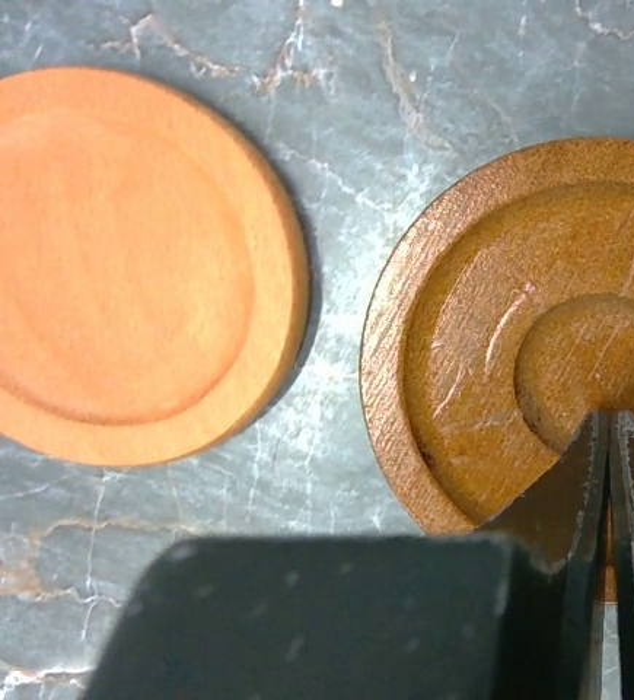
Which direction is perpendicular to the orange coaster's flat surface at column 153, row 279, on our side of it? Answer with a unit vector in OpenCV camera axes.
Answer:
x=-0.41, y=0.14, z=-0.90
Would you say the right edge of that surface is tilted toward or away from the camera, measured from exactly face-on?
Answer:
toward the camera
